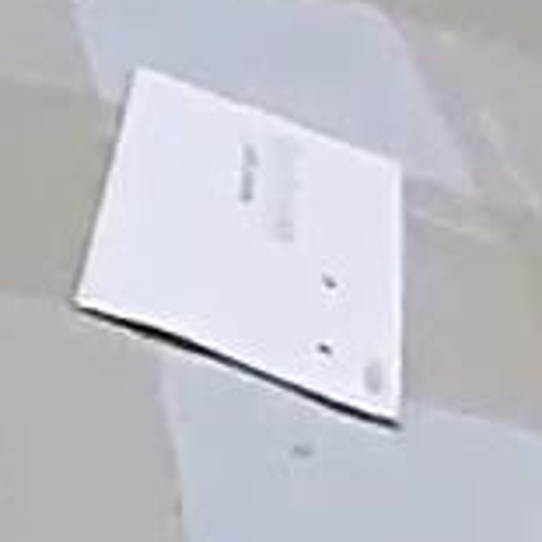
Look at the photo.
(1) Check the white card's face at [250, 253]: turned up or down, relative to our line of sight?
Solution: Up
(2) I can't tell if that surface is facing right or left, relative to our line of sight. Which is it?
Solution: Right
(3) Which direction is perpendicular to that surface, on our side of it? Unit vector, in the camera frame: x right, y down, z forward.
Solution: [0.28, -0.86, -0.43]
